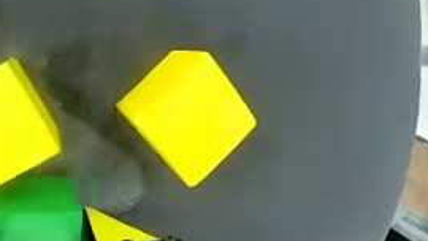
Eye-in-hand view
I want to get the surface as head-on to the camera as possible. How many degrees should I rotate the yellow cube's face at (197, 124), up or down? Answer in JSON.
{"turn": "up", "degrees": 15}
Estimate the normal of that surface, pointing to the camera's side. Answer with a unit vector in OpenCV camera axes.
[0.34, 0.24, -0.91]
